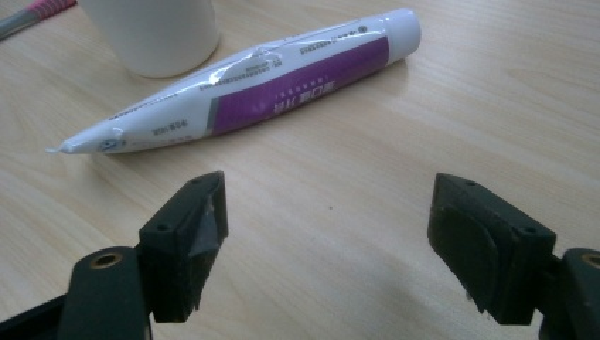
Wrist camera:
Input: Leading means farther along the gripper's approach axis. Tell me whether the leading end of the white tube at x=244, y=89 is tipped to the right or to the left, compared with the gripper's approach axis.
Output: right
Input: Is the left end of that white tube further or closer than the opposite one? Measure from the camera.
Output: closer
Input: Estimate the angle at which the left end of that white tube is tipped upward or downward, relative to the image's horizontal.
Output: 19° down
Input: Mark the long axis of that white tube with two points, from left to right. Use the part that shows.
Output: x=52, y=157 and x=419, y=28
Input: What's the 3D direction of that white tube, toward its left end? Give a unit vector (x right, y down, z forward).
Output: [-0.91, 0.38, -0.19]
